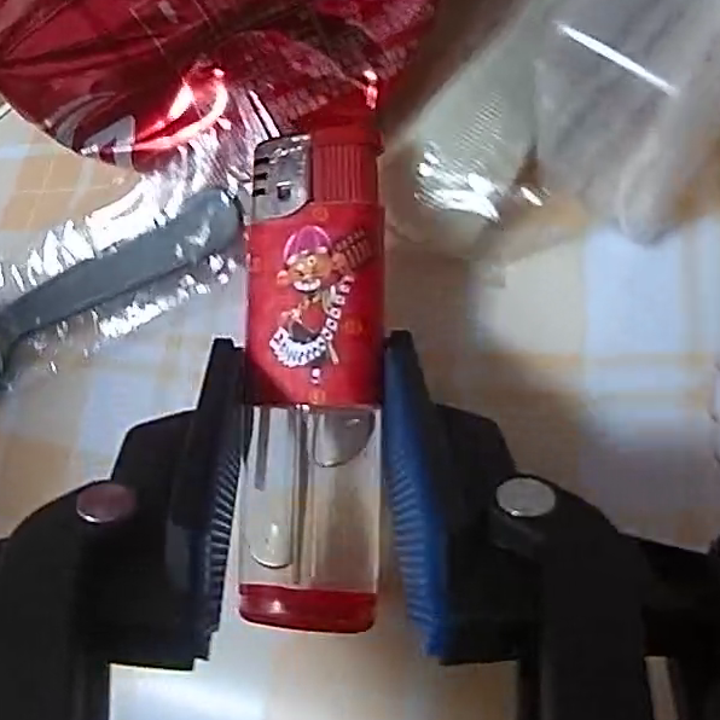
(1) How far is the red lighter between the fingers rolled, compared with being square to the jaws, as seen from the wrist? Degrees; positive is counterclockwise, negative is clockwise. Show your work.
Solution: Ends: upper <318, 125>; lower <306, 630>
Axis, lower to upper (right, down, forward): x=0.01, y=-1.00, z=0.02
Fingers: x=-0.06, y=-0.48, z=0.87
Result: -1
